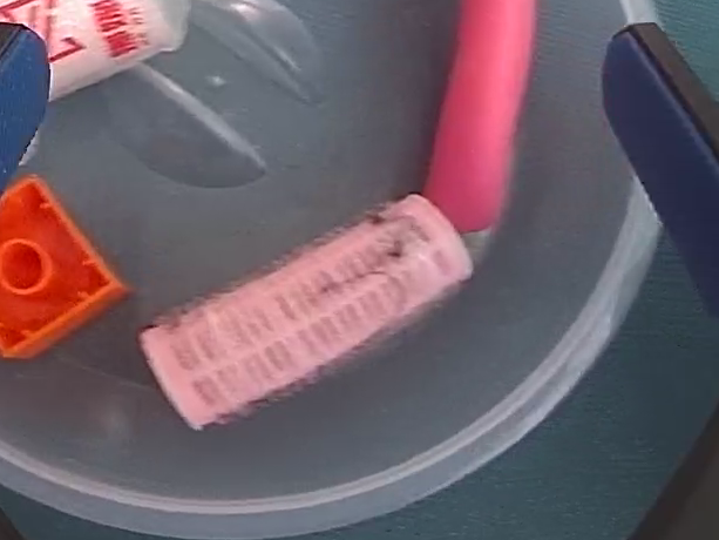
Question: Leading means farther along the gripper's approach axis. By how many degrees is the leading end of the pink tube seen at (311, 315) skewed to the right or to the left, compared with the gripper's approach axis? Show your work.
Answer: Ends: right (452, 223); left (162, 392)
Axis, left to right (right, down, forward): [0.82, -0.55, 0.17]
Fingers: [-0.05, -0.77, 0.63]
Result: right by 60 deg

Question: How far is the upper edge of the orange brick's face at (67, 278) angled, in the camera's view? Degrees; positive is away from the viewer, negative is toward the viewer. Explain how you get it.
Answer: Normal (right, down, forward): [0.19, -0.13, -0.97]
Result: 6

